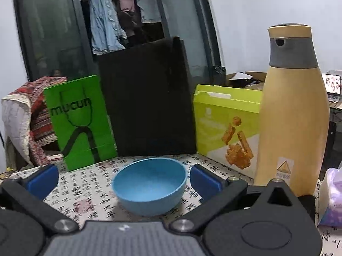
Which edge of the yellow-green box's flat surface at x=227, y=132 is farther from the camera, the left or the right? the left edge
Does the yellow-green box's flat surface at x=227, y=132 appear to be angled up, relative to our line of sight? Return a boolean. false
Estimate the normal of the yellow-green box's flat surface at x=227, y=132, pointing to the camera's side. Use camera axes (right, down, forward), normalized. x=-0.81, y=0.28, z=-0.51
